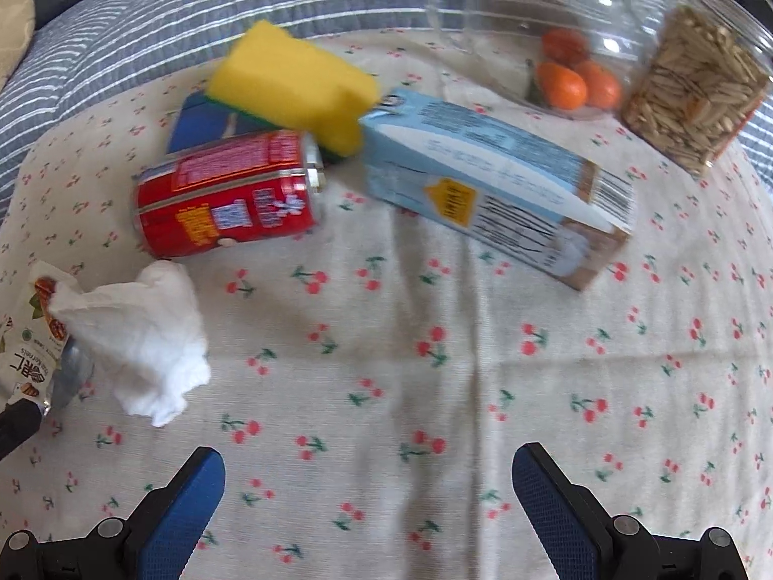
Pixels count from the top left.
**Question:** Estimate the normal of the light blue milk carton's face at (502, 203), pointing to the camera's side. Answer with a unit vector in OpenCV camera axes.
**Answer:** x=-0.45, y=0.79, z=-0.41

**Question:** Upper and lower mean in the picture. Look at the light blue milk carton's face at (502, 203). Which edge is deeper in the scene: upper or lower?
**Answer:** the lower edge

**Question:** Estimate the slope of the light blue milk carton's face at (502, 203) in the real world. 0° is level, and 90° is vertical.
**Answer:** 88 degrees

